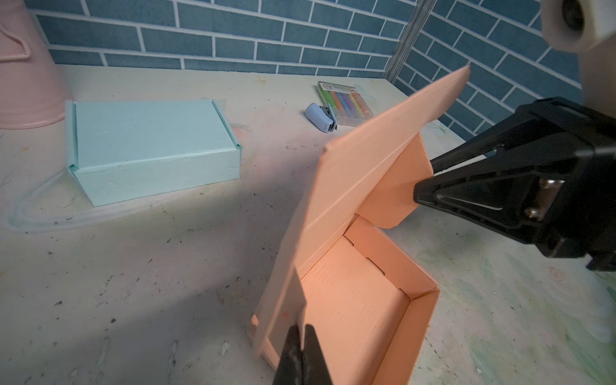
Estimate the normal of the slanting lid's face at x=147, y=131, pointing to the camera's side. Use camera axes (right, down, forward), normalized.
(0.29, -0.67, -0.69)
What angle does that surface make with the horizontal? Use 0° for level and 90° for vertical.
0°
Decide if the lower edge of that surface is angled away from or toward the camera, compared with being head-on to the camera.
Toward
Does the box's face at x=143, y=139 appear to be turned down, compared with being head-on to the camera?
Nope
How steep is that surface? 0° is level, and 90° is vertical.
0°
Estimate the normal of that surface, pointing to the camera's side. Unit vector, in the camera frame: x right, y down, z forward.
(0.29, -0.67, -0.69)
